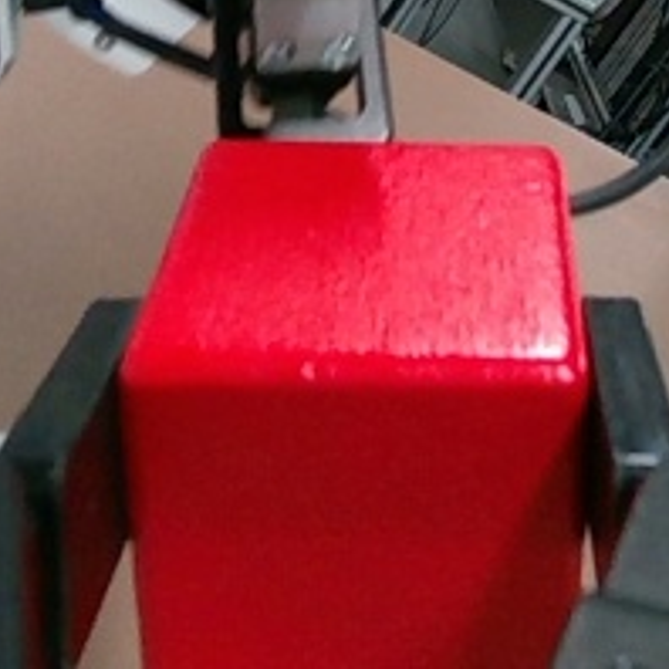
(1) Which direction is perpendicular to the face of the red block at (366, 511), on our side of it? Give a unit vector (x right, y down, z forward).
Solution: (-0.06, 0.55, -0.83)
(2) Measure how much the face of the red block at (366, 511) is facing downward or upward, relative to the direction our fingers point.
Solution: 9° down
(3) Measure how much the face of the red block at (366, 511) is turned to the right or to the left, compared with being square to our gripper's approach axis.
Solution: 0°
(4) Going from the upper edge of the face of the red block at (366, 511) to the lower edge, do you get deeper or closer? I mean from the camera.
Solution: deeper
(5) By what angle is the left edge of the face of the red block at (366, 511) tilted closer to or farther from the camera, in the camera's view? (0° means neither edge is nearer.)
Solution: 3° farther
